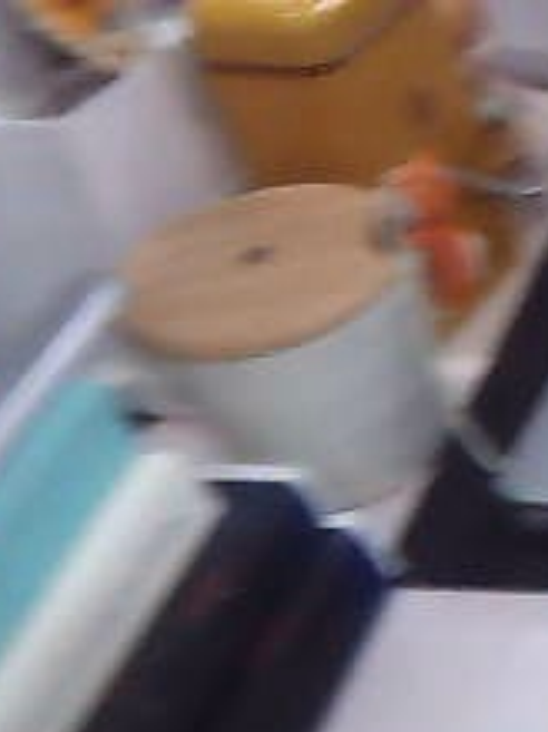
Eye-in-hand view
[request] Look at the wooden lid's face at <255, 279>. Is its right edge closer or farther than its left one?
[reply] closer
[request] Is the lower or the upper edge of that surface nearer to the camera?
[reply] lower
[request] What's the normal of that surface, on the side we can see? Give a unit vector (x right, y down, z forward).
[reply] [-0.29, -0.79, -0.55]
